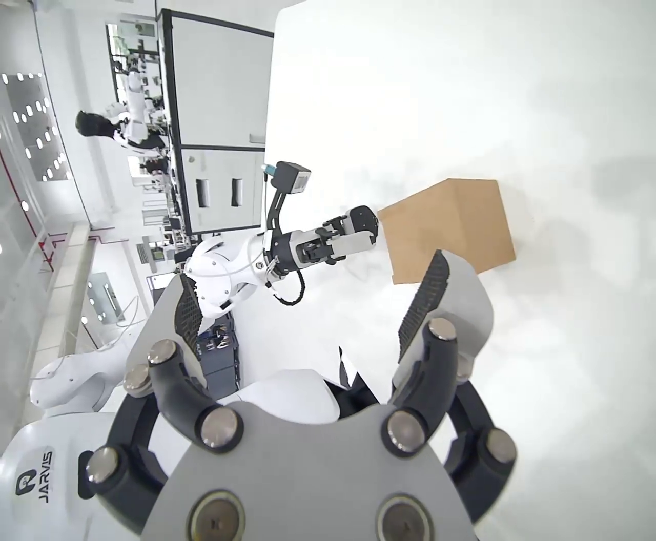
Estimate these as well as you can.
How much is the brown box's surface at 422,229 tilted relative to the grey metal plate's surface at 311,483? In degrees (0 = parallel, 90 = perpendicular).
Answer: 74°
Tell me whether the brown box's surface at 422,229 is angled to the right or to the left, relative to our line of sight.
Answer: left
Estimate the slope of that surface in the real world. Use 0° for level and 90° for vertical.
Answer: 6°
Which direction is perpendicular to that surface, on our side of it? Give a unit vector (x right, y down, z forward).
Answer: (-0.78, 0.16, -0.60)
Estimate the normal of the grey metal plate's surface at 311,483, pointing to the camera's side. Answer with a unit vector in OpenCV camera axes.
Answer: (0.05, -0.71, -0.70)
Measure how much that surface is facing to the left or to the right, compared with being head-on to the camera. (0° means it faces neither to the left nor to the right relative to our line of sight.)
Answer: 0°
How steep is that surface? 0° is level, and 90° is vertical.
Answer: 79°
